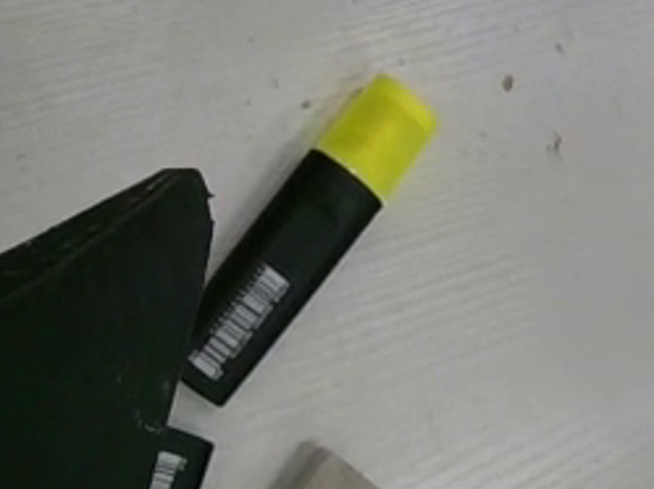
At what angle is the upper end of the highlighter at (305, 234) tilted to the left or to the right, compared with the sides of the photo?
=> right by 37 deg
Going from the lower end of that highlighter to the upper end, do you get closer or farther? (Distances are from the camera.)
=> farther
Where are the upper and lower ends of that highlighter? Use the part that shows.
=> (412, 93) and (190, 386)
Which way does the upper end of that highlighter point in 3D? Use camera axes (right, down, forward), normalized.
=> (0.58, -0.79, 0.18)
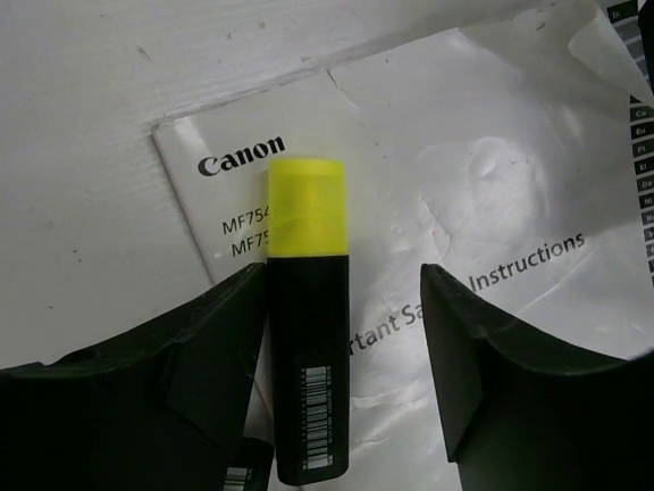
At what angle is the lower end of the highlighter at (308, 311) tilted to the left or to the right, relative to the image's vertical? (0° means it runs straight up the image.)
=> right by 2 deg
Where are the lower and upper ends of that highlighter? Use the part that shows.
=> (315, 483) and (303, 158)
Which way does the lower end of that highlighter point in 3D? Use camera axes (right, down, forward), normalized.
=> (0.04, 1.00, 0.00)
